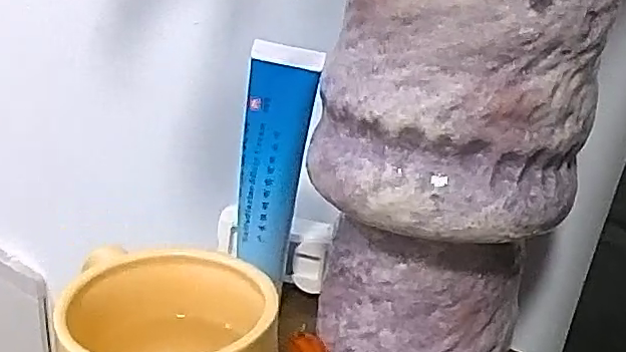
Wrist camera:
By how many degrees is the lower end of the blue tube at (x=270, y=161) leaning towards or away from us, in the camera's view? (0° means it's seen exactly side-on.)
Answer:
away by 15 degrees
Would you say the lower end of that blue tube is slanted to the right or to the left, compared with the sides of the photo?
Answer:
left
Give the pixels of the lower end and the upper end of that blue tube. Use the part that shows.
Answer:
(x=258, y=281) and (x=291, y=42)
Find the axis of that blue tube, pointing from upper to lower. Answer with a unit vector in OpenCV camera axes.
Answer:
(-0.12, 0.96, 0.27)
